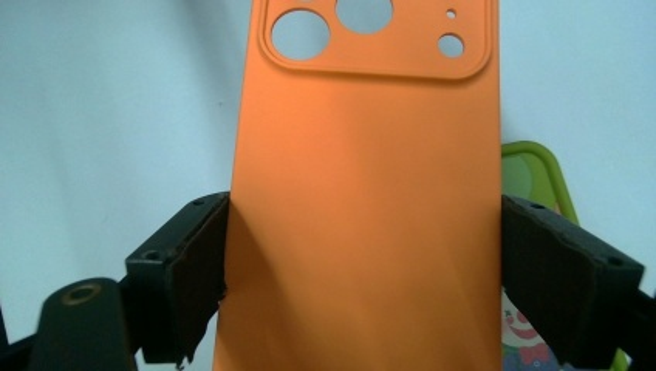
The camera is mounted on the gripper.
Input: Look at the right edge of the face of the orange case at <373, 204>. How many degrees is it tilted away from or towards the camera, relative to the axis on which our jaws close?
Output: 2° towards the camera.
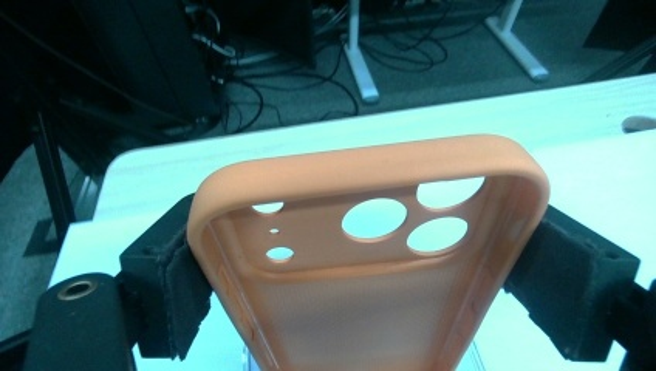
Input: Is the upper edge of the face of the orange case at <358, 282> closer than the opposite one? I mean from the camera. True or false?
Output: True.
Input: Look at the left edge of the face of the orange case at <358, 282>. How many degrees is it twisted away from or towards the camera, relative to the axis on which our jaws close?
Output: 3° towards the camera.
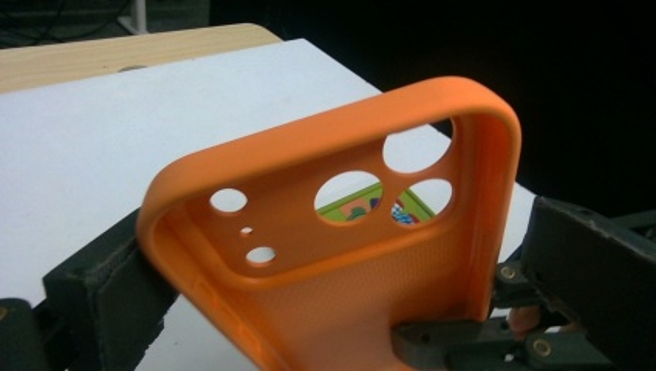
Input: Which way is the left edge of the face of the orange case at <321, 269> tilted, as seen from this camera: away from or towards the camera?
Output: Towards the camera.
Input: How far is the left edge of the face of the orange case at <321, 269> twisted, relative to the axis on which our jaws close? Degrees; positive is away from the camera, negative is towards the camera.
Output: -9
